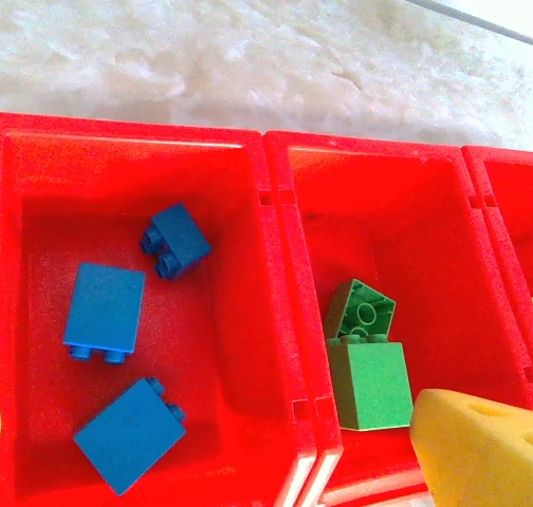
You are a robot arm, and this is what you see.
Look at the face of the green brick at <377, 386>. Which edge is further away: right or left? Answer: The right edge
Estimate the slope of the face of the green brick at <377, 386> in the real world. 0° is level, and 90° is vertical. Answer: 0°
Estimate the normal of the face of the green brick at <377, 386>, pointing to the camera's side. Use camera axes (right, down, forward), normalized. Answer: x=0.40, y=-0.32, z=-0.86
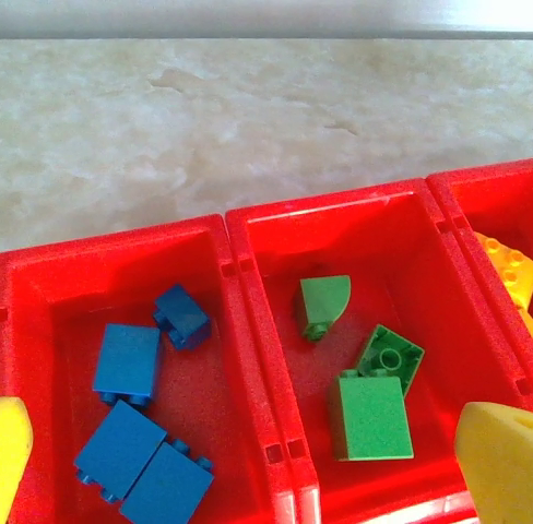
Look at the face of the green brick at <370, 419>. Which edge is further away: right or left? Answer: The right edge
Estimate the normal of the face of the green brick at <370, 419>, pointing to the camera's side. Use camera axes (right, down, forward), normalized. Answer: x=0.08, y=-0.45, z=-0.89
